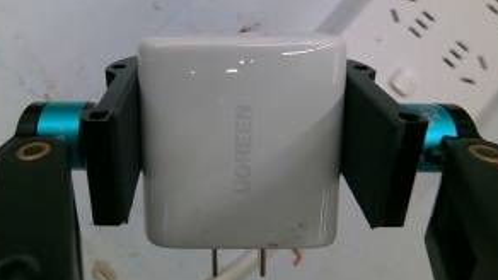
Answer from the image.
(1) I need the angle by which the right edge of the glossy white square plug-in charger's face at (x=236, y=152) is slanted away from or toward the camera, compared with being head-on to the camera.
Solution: 3° away
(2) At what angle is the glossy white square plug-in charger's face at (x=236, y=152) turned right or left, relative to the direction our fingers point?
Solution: 2° left
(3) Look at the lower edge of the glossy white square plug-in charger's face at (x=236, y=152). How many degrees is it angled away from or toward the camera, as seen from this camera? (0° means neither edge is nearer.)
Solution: 21° away
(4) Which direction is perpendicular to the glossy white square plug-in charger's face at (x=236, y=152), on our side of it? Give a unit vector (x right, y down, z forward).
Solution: (0.08, 0.32, -0.94)
